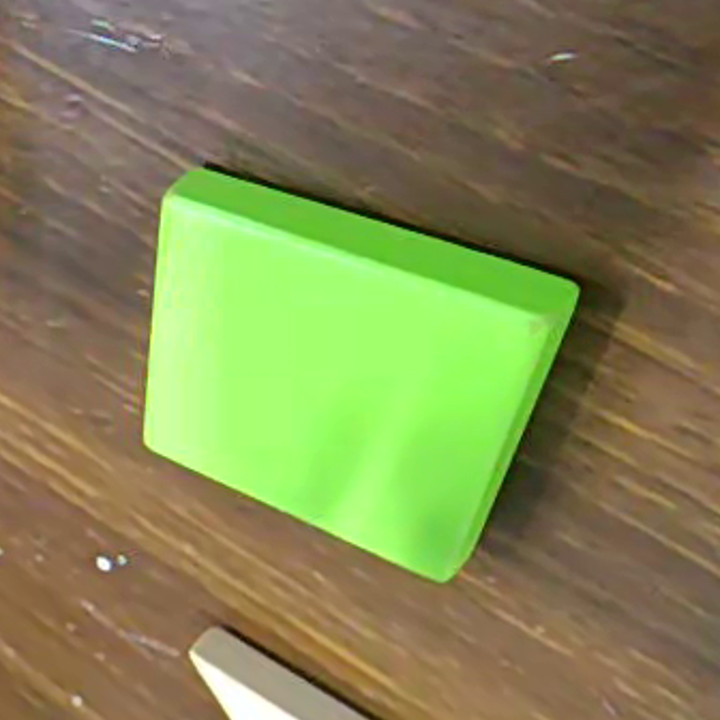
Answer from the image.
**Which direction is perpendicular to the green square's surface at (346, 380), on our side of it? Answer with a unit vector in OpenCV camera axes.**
[-0.45, 0.55, -0.71]

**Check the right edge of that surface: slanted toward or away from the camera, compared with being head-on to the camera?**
Toward the camera

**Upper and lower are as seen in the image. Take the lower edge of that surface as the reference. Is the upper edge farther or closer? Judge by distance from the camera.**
Closer

